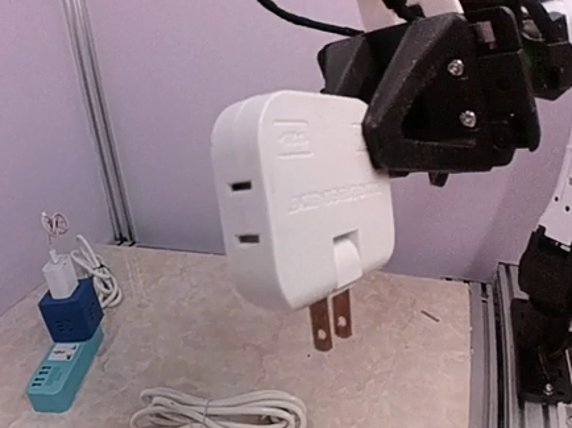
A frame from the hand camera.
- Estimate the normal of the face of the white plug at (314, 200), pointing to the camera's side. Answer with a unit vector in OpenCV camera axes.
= x=0.78, y=-0.05, z=-0.63
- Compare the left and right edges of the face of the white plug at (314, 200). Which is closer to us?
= left
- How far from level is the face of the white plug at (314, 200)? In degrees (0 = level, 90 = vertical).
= 77 degrees
